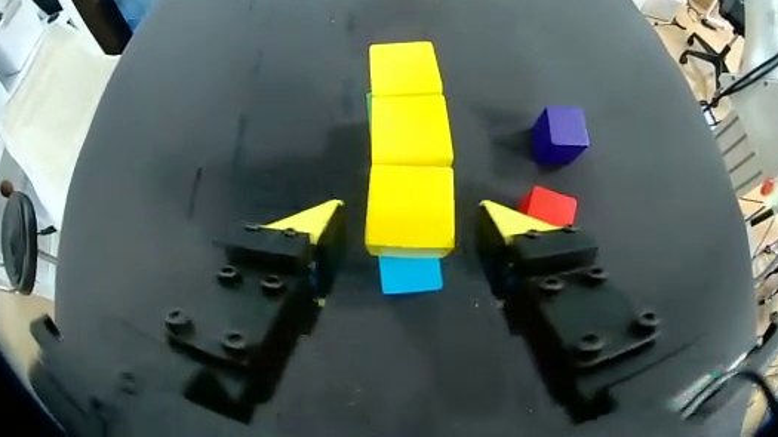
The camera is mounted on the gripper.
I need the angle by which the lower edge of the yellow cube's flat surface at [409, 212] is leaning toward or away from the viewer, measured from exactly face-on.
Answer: 13° toward the viewer
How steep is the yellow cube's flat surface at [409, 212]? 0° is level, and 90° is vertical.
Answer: 2°
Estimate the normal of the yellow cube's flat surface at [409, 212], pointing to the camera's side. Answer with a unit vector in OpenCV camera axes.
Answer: x=-0.04, y=-0.21, z=-0.98
